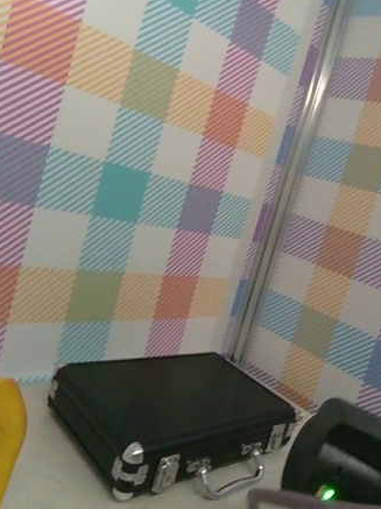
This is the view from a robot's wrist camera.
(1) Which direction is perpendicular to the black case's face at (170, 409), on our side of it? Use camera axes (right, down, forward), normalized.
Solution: (0.27, -0.95, -0.18)
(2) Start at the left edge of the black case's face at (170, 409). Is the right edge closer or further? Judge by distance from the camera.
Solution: further
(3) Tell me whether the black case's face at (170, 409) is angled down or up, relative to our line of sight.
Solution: up
